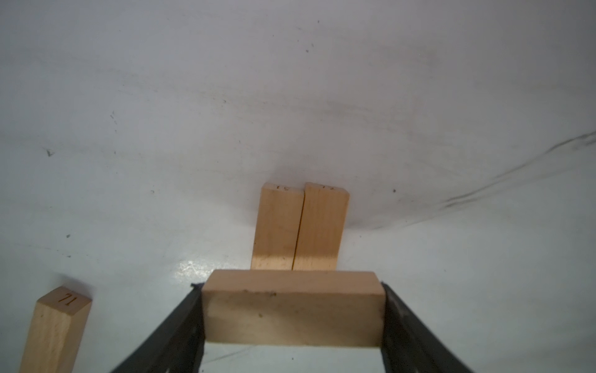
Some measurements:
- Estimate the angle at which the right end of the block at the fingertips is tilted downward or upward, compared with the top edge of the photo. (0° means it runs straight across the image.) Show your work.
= Ends: right (388, 312); left (198, 308)
Result: 1° downward.
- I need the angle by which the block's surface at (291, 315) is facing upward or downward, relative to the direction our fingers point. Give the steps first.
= Normal (right, down, forward): (-0.01, 0.22, -0.98)
Fingers: (-0.04, -0.49, 0.87)
Result: 17° upward.
